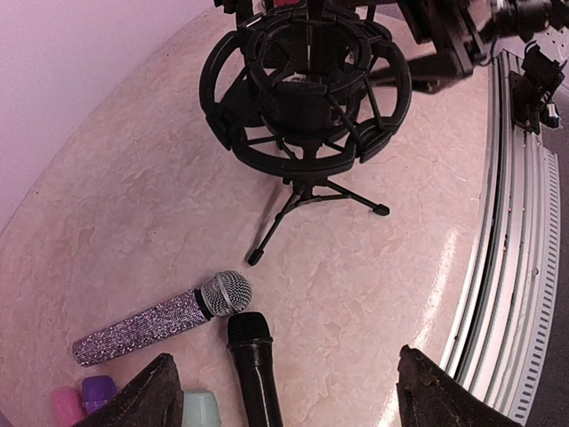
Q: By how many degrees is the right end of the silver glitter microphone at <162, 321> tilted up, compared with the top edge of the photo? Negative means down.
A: 23
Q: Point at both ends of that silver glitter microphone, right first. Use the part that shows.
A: <249, 282> and <74, 357>
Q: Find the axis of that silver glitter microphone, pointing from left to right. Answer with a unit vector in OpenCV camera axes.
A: x=0.90, y=-0.42, z=0.10
